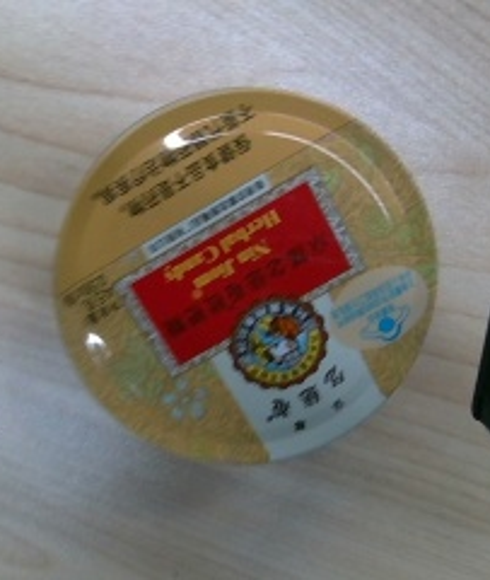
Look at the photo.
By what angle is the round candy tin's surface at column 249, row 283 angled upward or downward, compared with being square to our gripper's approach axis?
up by 5 degrees

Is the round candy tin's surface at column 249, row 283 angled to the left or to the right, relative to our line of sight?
right

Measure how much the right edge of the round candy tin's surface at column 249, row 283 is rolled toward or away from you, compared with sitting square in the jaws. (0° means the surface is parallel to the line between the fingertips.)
away by 2 degrees

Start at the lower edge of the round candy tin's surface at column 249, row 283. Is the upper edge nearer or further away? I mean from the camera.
nearer

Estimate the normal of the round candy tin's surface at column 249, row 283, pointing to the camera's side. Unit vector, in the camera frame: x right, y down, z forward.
x=0.14, y=0.23, z=-0.96

